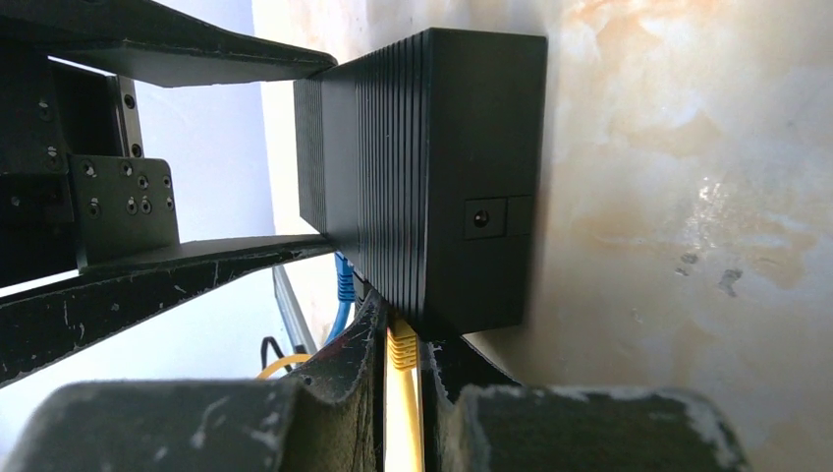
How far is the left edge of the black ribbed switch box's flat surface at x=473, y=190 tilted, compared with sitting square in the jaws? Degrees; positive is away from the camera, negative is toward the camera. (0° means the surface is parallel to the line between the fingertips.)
-17
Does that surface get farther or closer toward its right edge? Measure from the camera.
farther
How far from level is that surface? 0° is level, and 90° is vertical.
81 degrees
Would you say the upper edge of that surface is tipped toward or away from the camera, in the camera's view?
toward
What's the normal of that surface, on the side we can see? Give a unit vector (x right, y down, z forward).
[0.29, 0.30, -0.91]
